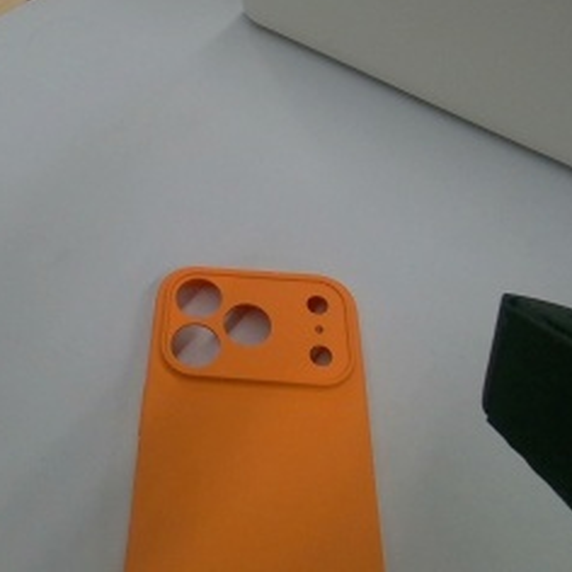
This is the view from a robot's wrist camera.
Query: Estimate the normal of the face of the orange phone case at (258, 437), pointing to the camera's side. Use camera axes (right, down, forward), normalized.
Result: (0.18, -0.49, -0.85)
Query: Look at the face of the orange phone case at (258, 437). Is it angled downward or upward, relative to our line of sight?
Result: upward
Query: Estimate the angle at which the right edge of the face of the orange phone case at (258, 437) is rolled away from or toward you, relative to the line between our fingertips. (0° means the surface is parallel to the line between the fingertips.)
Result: 0°
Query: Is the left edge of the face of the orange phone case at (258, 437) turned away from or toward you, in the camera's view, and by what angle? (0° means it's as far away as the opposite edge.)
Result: 8° toward me
